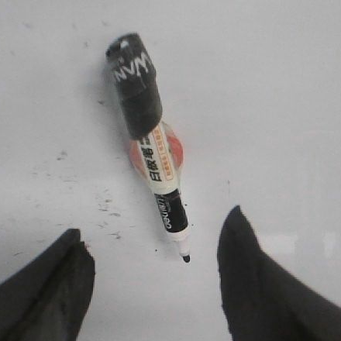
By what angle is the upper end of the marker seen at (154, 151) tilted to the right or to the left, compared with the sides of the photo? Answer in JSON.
{"direction": "left", "degrees": 16}

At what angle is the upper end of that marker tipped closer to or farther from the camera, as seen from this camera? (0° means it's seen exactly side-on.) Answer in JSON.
{"direction": "closer", "degrees": 32}

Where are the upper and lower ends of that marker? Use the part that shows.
(121, 35) and (186, 262)

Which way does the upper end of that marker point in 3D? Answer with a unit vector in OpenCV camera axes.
x=-0.22, y=-0.82, z=-0.54

